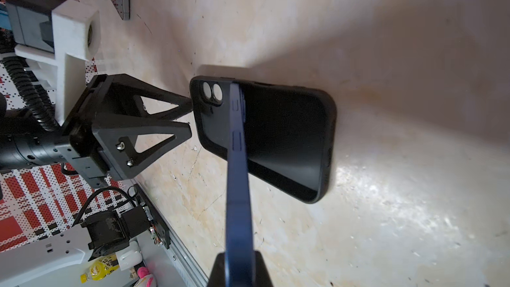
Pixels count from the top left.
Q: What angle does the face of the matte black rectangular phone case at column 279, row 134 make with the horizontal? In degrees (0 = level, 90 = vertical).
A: 2°
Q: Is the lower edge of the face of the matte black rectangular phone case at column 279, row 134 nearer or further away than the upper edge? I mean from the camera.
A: Further away
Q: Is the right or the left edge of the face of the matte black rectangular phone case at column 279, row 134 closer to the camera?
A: Right
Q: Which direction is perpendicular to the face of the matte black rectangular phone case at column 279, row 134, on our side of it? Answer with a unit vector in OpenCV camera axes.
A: x=-0.69, y=0.34, z=-0.64
